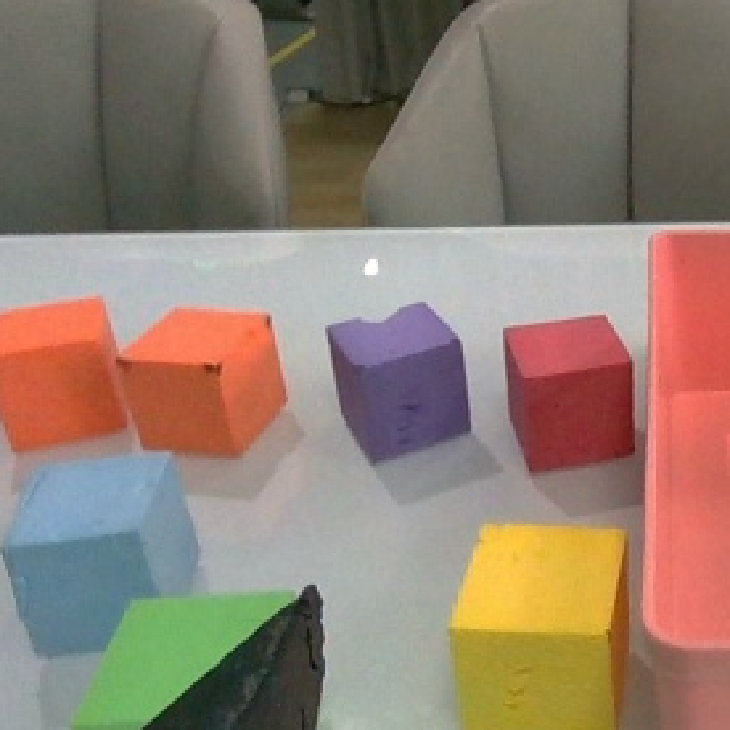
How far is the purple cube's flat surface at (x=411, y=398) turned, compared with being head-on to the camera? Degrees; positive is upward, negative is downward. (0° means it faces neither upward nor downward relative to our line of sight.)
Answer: -30
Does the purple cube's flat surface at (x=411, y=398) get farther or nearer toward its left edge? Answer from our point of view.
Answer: nearer
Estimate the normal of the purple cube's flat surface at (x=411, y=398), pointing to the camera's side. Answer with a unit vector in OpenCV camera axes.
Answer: [0.31, 0.45, -0.84]
